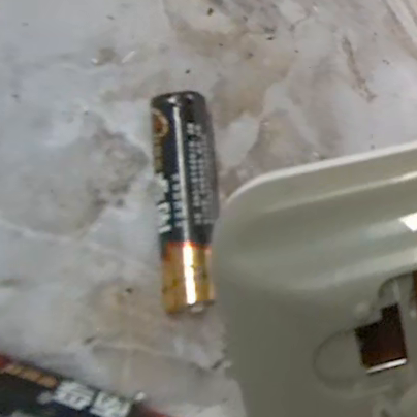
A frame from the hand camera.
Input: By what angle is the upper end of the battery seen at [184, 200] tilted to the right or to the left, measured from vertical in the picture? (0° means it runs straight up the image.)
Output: 1° left
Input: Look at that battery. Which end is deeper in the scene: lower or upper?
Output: upper
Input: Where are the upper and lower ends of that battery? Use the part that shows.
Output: [183, 91] and [186, 312]
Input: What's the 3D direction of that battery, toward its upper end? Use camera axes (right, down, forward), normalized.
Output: [-0.06, -0.98, 0.17]
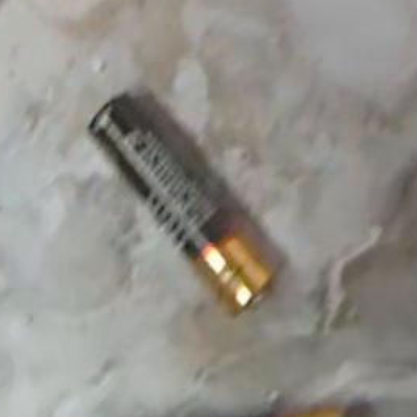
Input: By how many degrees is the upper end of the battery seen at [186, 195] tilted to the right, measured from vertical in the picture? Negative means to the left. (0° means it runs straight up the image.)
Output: -37
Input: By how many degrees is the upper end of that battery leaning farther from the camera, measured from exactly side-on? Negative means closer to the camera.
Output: 7
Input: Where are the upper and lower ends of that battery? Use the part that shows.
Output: [113, 97] and [261, 296]
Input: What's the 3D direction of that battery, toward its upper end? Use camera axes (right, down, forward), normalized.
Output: [-0.64, -0.76, 0.11]
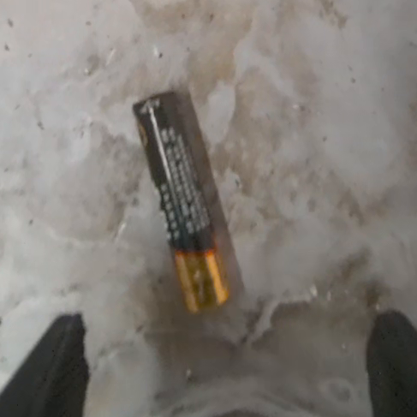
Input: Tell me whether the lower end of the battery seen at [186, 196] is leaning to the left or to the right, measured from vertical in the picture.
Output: right
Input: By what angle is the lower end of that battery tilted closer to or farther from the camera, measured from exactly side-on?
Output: 8° farther
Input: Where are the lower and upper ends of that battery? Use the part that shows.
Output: [215, 308] and [159, 93]
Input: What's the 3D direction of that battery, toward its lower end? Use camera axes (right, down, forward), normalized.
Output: [0.29, 0.94, 0.17]
